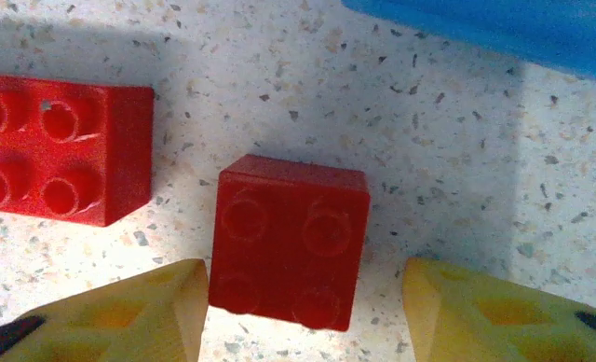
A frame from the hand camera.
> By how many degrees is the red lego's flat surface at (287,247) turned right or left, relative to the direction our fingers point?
4° left
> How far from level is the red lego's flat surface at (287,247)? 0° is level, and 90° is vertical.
2°
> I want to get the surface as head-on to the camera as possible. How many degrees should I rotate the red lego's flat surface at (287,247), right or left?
turn it 7° right
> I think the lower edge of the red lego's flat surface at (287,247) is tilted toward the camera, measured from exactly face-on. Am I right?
no
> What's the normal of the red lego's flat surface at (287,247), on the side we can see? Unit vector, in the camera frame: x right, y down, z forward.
(-0.08, 0.25, -0.96)
